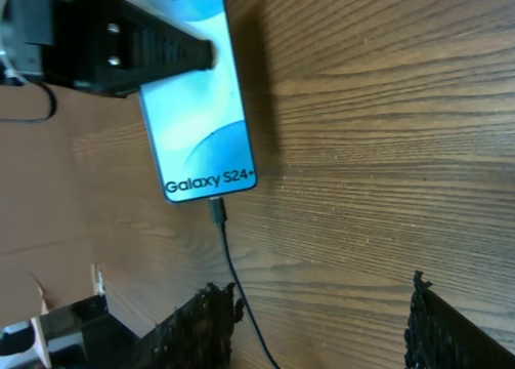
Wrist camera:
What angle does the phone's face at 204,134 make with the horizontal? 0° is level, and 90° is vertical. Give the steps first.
Normal (right, down, forward): x=-0.19, y=0.14, z=-0.97
Up: x=-0.78, y=0.18, z=-0.61
Result: 40°
